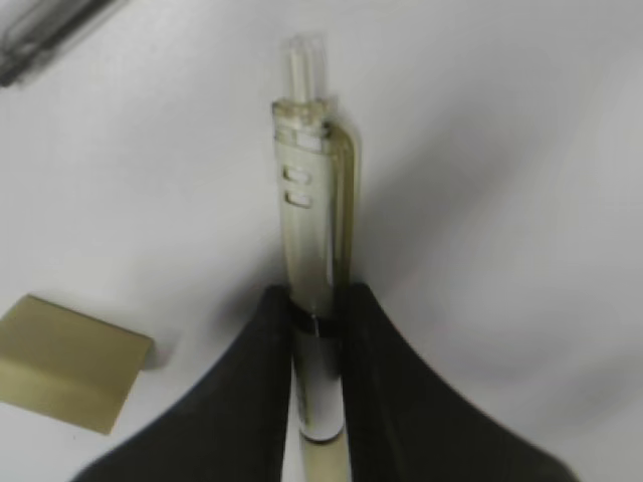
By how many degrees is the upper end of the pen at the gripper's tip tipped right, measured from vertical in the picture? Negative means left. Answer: -2
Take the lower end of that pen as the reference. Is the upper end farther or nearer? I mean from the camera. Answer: nearer
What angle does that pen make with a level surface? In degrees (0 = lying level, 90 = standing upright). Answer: 3°
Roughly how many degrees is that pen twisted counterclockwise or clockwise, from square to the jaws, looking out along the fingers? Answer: counterclockwise by 2°
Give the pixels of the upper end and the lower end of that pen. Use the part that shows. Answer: column 306, row 37 and column 323, row 441
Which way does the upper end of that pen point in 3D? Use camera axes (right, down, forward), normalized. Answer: [-0.03, -0.90, -0.43]
